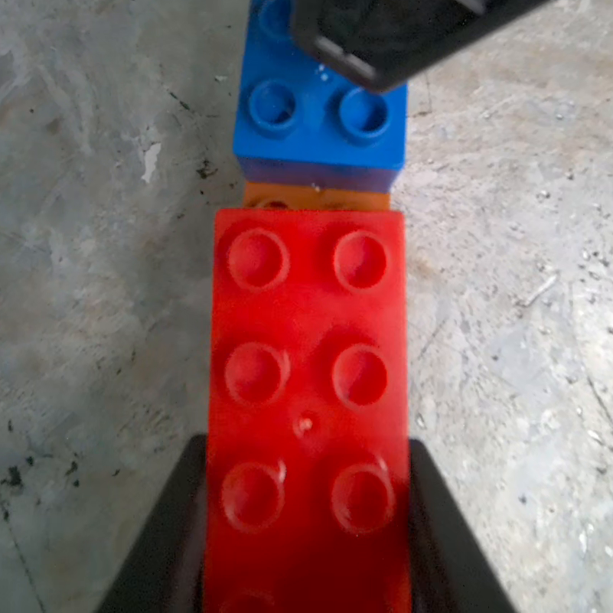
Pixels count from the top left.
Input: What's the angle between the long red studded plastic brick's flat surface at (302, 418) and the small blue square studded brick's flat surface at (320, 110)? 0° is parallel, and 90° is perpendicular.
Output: 4°
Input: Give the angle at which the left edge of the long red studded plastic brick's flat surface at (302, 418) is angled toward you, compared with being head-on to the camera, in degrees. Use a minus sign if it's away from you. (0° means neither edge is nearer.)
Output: 0
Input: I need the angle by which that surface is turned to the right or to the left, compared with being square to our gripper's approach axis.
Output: 0°
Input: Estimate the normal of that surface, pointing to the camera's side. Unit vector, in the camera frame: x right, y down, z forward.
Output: x=0.01, y=0.04, z=-1.00
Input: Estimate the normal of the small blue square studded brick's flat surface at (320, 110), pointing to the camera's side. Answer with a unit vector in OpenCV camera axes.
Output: x=-0.05, y=0.07, z=-1.00
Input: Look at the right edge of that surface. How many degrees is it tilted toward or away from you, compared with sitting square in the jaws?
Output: 3° toward me
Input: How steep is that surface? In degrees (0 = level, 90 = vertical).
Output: 5°
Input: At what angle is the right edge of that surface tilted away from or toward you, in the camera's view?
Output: 2° toward me
